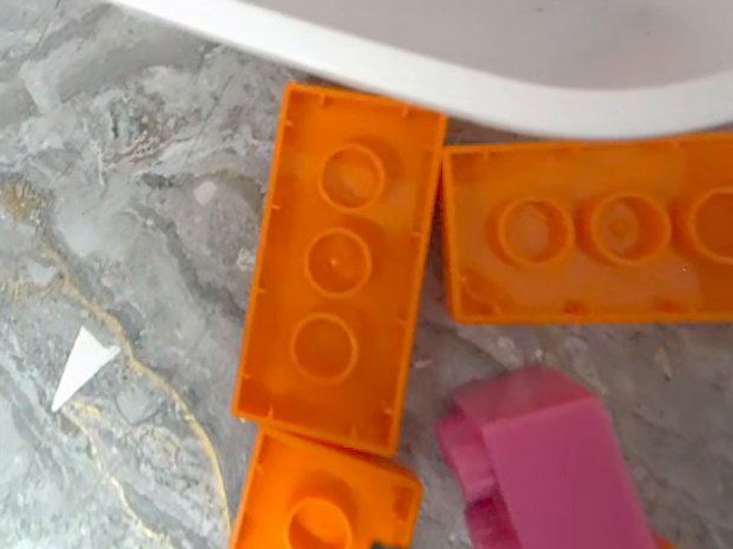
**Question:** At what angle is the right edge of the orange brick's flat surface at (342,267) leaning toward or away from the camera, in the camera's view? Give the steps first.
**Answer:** Normal (right, down, forward): [0.07, 0.05, -1.00]
Result: Away from the camera by 3°

